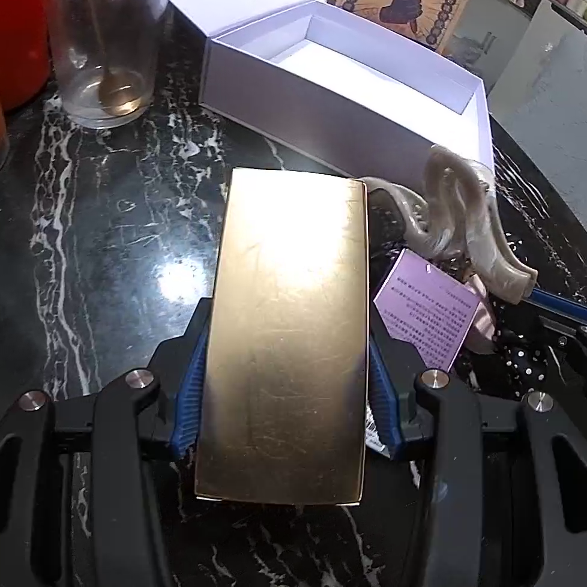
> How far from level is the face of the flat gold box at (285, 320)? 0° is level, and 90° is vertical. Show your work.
Normal (right, down, forward): x=0.09, y=-0.22, z=-0.97
Up: x=0.27, y=-0.47, z=-0.84
Result: 19 deg
